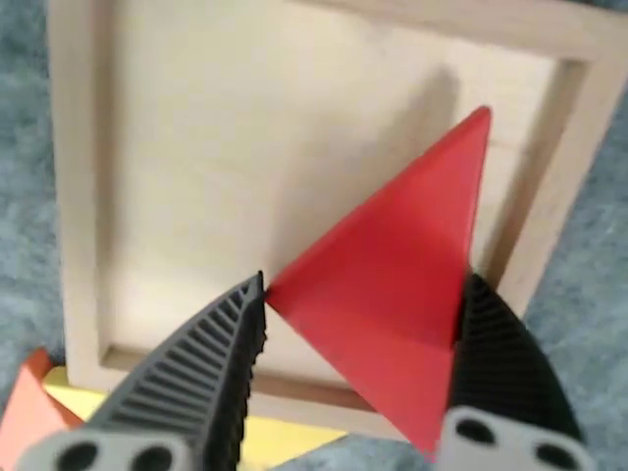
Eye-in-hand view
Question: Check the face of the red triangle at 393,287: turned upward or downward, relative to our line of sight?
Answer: downward

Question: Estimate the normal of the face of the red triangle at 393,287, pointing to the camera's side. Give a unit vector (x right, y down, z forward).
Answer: x=-0.06, y=0.45, z=-0.89

